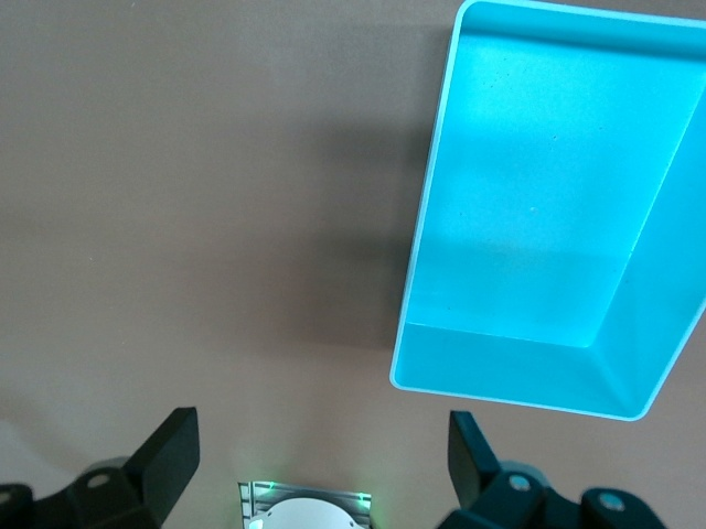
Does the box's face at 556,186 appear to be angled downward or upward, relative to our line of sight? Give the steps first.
Normal (right, down, forward): (-0.08, 0.42, -0.90)
Result: Down.
